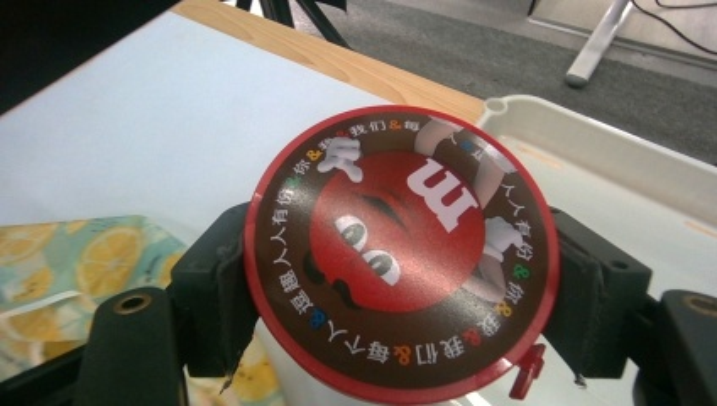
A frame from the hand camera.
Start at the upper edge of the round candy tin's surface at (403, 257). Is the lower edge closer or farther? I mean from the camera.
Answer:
Closer.
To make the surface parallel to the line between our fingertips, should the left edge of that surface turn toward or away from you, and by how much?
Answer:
0°.
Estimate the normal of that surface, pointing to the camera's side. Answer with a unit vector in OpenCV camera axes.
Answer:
[0.01, -0.41, -0.91]
